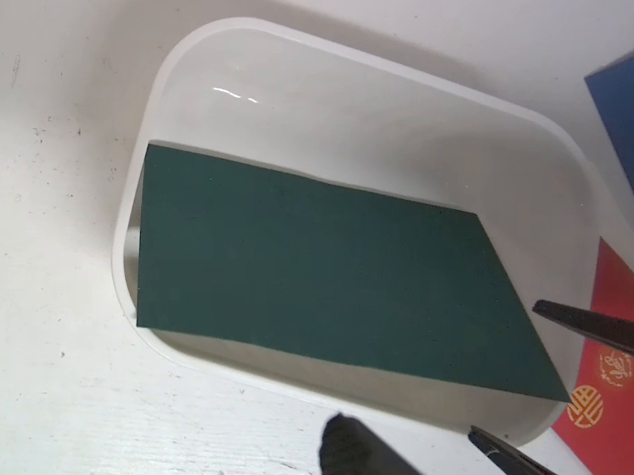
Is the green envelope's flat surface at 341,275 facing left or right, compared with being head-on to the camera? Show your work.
Normal (right, down, forward): [0.49, -0.57, -0.67]
Result: right

